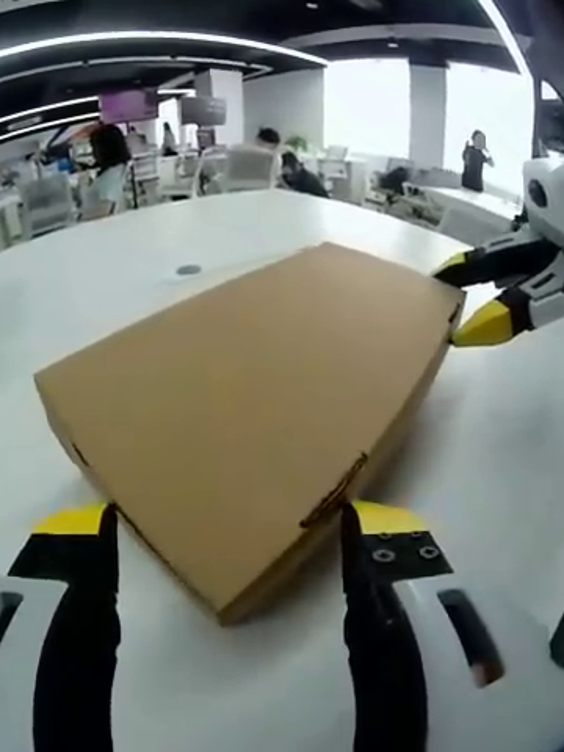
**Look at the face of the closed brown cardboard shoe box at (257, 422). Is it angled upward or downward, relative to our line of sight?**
Upward

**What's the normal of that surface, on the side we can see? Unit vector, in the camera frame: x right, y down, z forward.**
x=0.09, y=-0.74, z=-0.67

